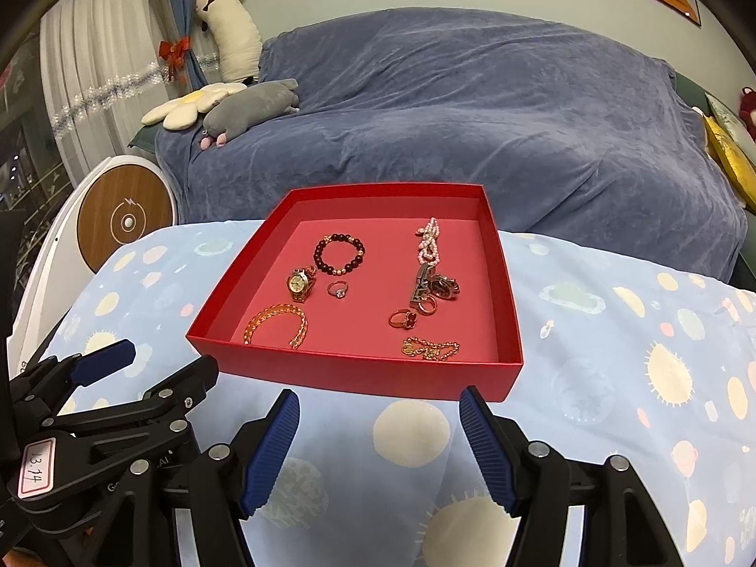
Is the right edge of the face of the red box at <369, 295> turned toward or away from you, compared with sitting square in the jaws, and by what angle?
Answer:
6 deg toward
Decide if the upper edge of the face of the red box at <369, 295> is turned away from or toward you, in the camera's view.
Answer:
away
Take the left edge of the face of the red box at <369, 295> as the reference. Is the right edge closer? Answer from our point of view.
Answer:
yes
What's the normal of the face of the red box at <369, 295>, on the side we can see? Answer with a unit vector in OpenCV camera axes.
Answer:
x=-0.11, y=-0.73, z=-0.68
